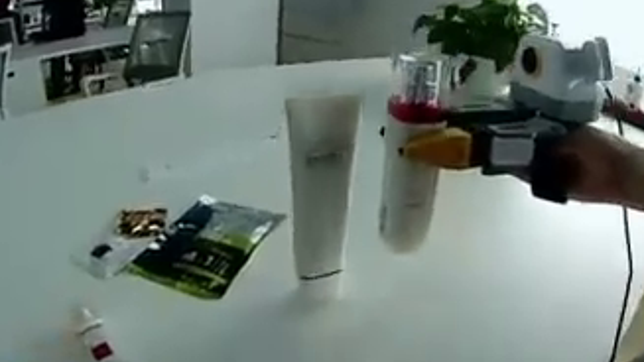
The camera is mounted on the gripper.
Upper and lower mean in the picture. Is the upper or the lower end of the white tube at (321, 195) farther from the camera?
Lower.
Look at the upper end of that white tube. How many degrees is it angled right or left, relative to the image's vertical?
Right by 2°.
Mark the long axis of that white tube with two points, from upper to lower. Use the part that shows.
(325, 94) and (318, 296)
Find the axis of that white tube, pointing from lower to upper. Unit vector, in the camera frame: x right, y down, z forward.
[0.03, -0.91, -0.42]
